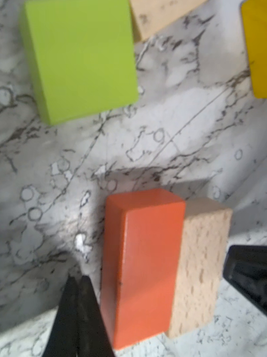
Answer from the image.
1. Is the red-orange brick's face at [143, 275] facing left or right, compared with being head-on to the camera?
right
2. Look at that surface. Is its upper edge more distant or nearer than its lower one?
nearer
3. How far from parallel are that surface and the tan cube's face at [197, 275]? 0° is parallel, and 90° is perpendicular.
0°
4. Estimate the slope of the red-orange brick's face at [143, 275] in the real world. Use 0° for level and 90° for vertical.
2°
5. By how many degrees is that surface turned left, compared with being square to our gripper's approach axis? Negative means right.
-18
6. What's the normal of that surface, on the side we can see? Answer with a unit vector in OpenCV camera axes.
[0.54, 0.27, -0.80]
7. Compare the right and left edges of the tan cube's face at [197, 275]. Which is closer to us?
the left edge
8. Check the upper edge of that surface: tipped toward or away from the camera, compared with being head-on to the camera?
toward the camera
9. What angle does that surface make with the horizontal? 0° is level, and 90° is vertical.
2°
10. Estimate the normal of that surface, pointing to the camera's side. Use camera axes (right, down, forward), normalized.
[0.54, 0.27, -0.80]
